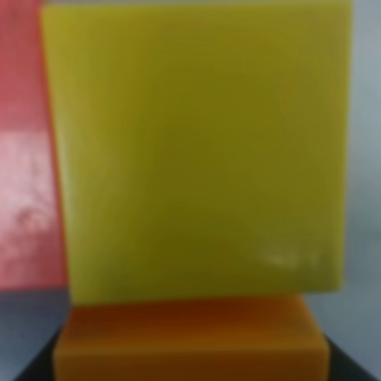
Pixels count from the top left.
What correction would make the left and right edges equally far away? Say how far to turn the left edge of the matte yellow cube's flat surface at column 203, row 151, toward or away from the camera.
turn it 5 degrees away from the camera

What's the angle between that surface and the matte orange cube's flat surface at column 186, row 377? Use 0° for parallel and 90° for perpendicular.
3 degrees

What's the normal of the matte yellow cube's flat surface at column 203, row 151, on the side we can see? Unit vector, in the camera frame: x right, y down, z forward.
(0.05, 0.17, -0.98)

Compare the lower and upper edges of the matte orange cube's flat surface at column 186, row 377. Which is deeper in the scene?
lower

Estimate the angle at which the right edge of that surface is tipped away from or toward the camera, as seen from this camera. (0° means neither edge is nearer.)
4 degrees away

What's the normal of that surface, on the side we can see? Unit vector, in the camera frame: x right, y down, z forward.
(0.06, 0.23, -0.97)

